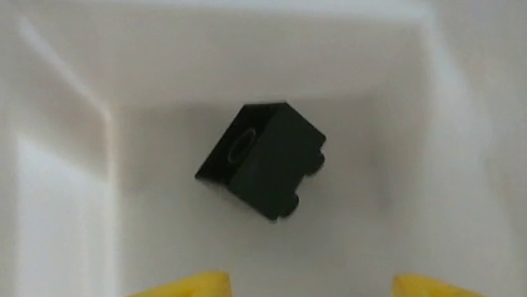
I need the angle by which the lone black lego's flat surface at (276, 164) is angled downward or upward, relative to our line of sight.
4° downward
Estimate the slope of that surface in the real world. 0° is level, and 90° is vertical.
19°
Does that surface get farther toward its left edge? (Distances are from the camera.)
no
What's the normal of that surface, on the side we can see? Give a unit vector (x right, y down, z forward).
x=0.19, y=0.04, z=-0.98
